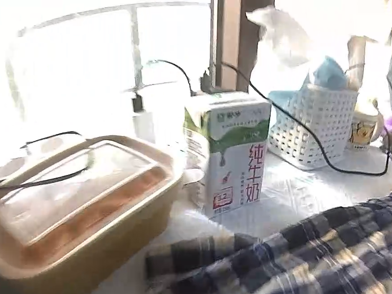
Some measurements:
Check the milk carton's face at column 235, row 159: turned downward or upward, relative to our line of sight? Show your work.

Normal (right, down, forward): (0.50, 0.32, -0.80)
Result: Downward.

